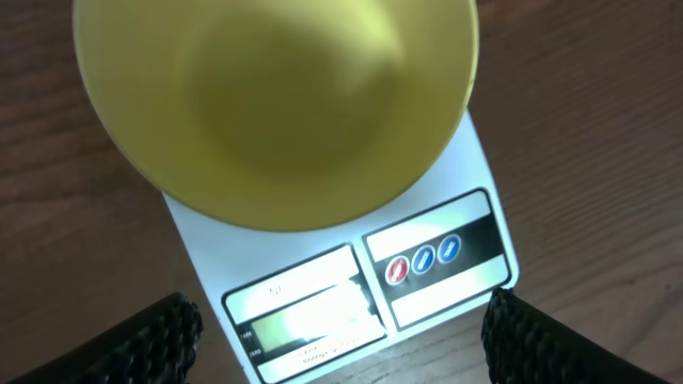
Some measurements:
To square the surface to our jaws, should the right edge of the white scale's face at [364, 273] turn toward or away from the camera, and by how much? Turn it 8 degrees toward the camera
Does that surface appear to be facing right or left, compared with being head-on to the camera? Right
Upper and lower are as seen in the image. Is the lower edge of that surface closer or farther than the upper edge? Farther
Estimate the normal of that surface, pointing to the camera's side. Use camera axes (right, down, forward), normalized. (0.13, 0.12, -0.98)
